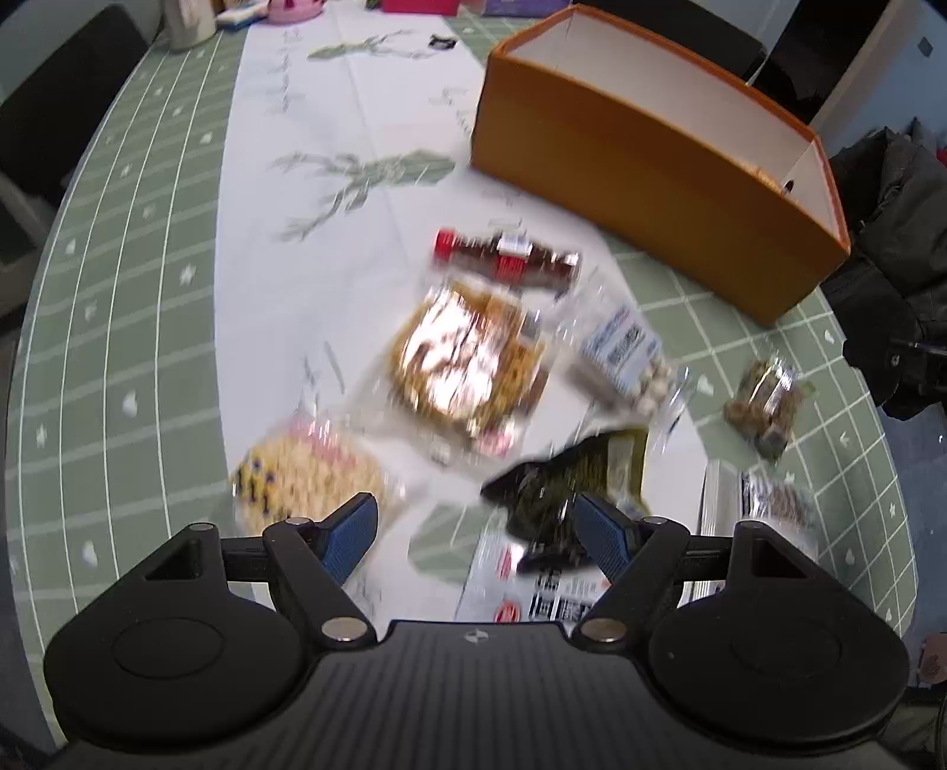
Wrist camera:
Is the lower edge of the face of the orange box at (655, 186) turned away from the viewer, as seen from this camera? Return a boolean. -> True
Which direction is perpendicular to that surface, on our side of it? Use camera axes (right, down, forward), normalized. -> x=-0.44, y=0.80, z=-0.41
